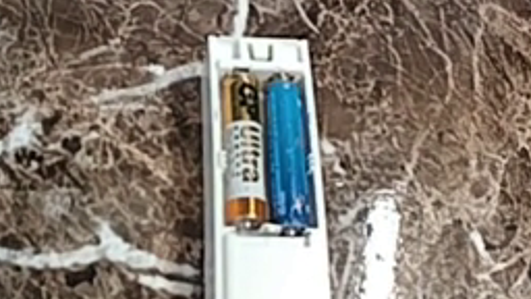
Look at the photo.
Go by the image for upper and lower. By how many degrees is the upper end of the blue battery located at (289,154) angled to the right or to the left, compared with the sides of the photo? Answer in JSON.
{"direction": "left", "degrees": 4}

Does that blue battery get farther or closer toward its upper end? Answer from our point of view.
farther

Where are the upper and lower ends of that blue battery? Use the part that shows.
(282,77) and (293,232)

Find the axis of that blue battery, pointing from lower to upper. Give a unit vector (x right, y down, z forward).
[-0.06, -0.90, 0.43]

